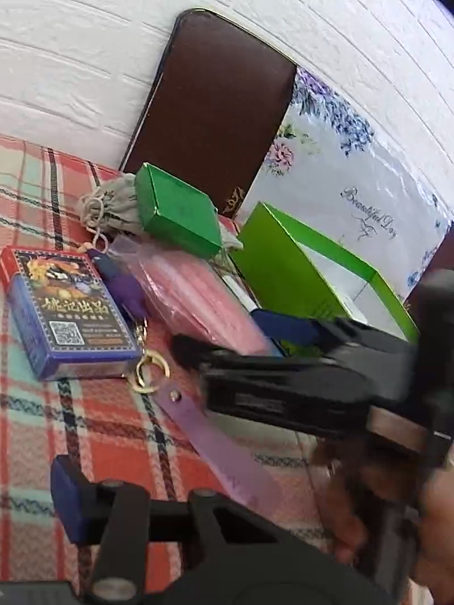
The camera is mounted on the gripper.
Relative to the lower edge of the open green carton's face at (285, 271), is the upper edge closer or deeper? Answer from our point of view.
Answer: deeper
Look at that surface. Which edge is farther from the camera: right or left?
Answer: the left edge
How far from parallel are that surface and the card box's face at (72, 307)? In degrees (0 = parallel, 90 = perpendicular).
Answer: 86°
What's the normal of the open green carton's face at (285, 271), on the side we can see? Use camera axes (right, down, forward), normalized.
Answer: [-0.75, -0.14, -0.64]
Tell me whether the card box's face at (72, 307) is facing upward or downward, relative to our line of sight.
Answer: upward
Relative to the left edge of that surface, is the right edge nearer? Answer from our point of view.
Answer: no
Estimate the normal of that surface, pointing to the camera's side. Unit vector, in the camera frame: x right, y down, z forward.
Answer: [0.58, -0.70, -0.41]
